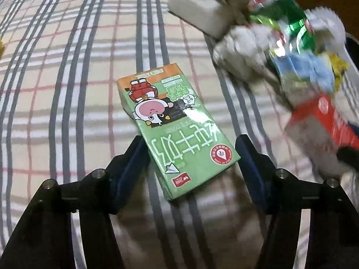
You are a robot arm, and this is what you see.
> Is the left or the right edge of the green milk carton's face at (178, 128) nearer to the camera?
Left.
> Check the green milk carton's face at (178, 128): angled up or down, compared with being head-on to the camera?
Up.
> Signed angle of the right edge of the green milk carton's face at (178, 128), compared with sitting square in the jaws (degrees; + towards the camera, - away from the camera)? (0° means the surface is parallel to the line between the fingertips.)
-11
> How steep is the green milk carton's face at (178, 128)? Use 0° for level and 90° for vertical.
6 deg.
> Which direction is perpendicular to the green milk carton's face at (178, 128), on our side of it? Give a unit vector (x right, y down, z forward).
(0.16, -0.40, -0.90)
